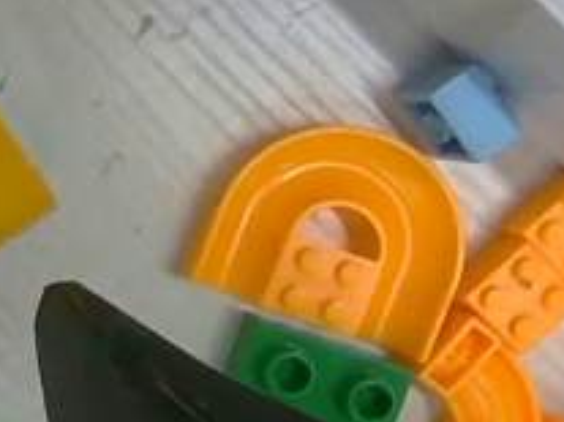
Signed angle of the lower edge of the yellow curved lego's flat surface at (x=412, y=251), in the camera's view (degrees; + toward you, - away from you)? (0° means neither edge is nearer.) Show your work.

Normal (right, down, forward): x=0.22, y=0.08, z=-0.97
Result: -7

